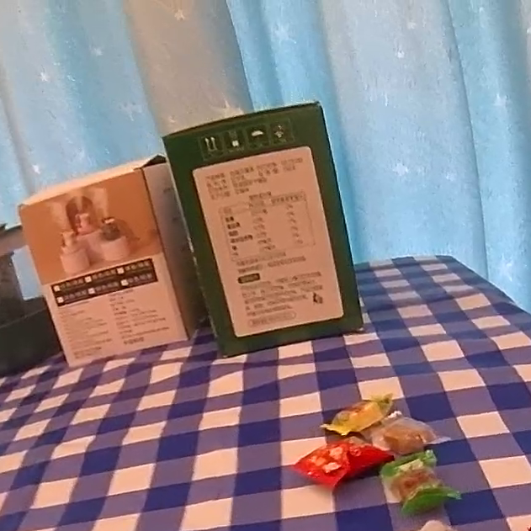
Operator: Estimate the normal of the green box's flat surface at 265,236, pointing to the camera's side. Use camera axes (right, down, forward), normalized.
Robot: x=0.04, y=0.19, z=-0.98
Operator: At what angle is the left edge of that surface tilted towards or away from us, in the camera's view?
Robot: towards by 2 degrees
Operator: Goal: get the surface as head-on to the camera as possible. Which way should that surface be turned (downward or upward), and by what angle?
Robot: turn it up by 8 degrees
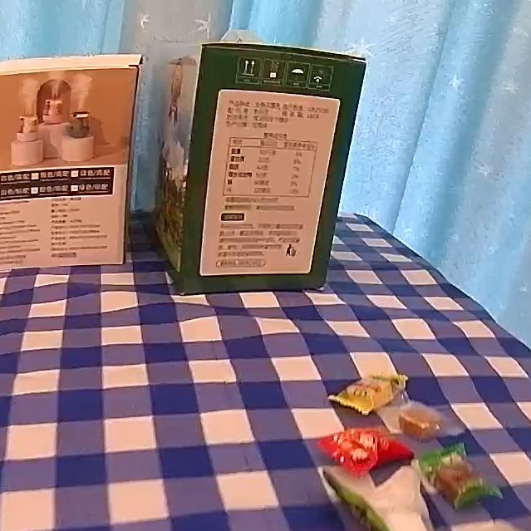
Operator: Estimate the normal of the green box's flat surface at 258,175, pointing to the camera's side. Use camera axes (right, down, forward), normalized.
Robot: x=0.28, y=0.36, z=-0.89
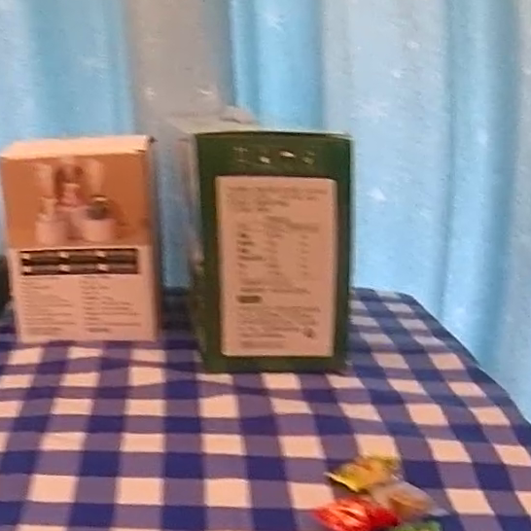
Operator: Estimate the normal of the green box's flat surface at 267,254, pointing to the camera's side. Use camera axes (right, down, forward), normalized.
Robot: x=0.18, y=0.25, z=-0.95
